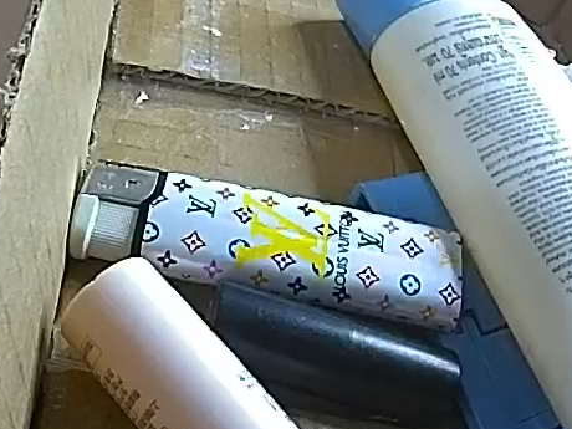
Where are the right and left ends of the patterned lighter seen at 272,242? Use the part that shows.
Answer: 466,286 and 76,202
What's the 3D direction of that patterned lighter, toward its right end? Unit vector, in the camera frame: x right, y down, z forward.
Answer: [0.98, 0.20, 0.06]
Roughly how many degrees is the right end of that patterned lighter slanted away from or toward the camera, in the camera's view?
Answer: Away from the camera by 3 degrees.
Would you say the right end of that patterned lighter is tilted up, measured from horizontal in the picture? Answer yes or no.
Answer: No.
